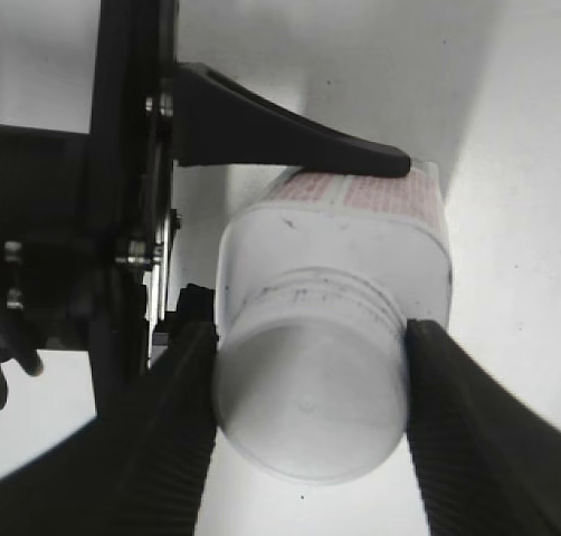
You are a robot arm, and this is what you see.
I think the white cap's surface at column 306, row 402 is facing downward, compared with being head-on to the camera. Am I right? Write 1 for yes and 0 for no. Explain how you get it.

Normal (right, down, forward): [-0.26, 0.32, -0.91]
Result: 1

